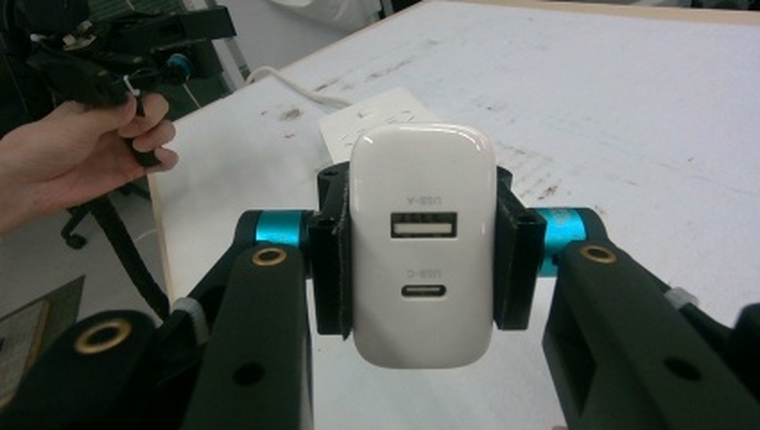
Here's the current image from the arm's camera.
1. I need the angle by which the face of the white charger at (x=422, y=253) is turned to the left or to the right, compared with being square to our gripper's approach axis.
Left by 5°.
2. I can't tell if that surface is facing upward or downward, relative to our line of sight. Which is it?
Down.
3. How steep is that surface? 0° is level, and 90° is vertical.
55°.
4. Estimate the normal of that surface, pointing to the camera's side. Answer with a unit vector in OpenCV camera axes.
(-0.08, 0.11, -0.99)
